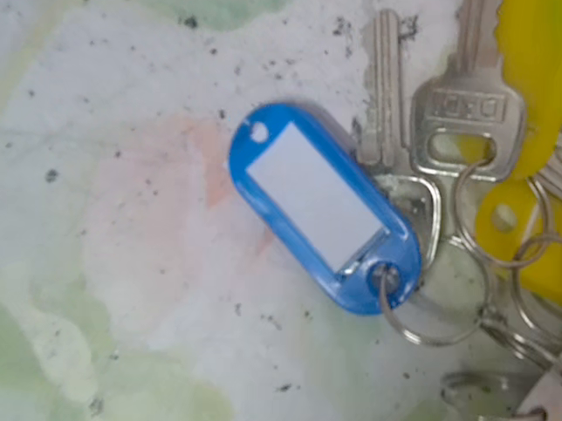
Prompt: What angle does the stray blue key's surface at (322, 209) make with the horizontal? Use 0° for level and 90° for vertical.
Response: 1°.

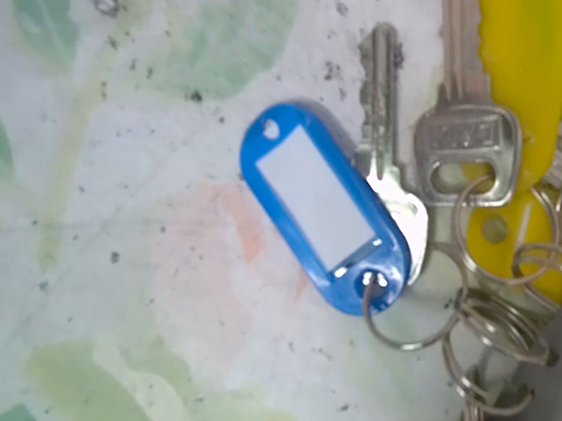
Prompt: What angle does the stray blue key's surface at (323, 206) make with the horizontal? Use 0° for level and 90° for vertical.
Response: 2°.

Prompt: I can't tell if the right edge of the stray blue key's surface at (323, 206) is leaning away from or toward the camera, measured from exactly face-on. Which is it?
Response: Toward.

